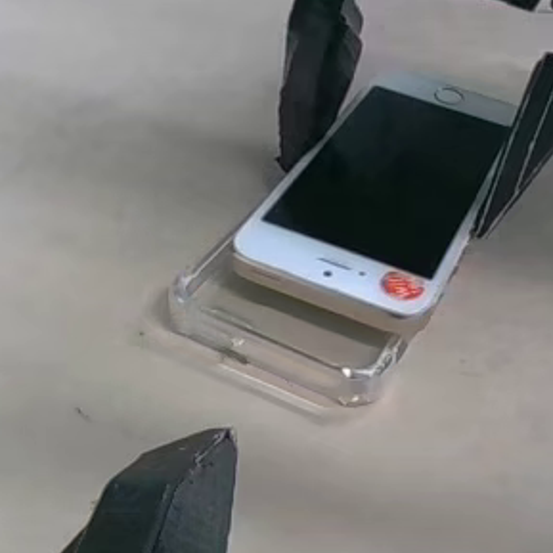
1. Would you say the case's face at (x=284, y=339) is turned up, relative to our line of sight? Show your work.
Normal (right, down, forward): (0.07, -0.77, -0.63)
Result: Yes.
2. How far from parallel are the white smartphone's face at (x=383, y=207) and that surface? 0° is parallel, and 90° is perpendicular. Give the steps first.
Normal (right, down, forward): (0.05, -0.76, -0.65)
Other normal: (0.07, -0.77, -0.63)
Result: 2 deg.
